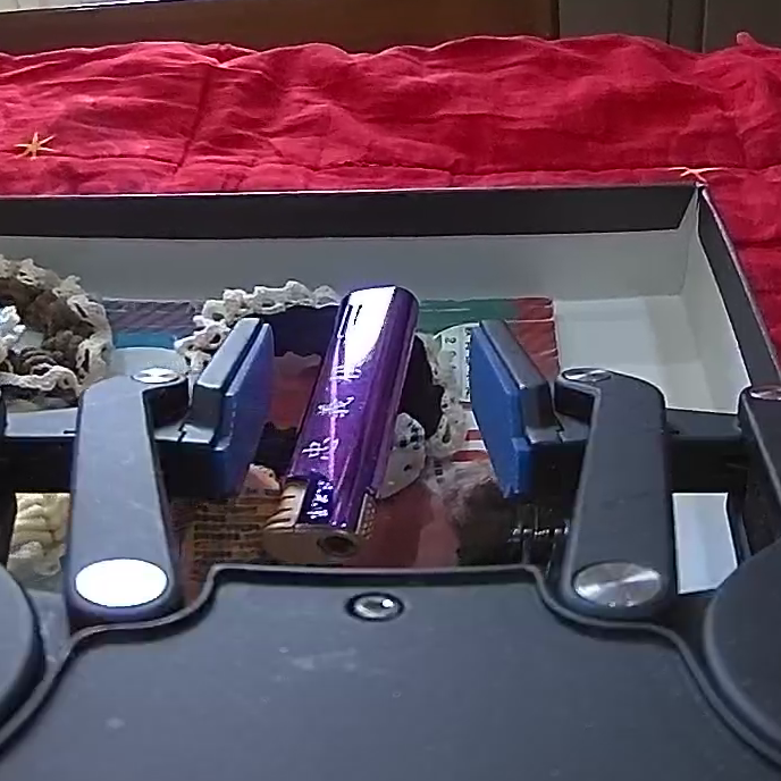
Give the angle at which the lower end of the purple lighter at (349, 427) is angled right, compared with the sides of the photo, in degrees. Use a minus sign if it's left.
-15
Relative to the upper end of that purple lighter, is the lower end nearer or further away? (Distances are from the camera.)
Nearer
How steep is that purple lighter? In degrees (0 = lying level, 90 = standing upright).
3°
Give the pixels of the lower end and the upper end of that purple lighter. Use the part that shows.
(311, 569) and (386, 284)
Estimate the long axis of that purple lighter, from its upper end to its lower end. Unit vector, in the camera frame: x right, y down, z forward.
(-0.14, 0.68, -0.72)
